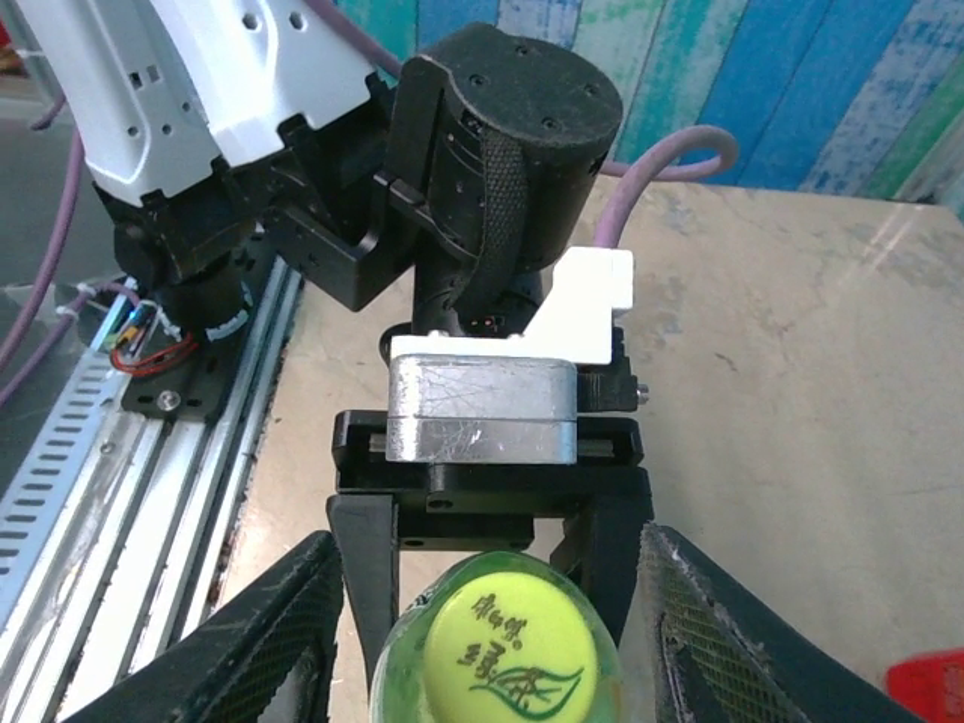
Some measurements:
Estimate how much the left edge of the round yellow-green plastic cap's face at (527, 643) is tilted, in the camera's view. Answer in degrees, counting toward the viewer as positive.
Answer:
8
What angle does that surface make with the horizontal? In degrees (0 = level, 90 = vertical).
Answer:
4°.
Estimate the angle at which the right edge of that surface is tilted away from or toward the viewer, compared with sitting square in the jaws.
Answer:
Away from the viewer by 5°.
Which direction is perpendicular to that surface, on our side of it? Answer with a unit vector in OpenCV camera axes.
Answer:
[0.07, -0.54, -0.84]
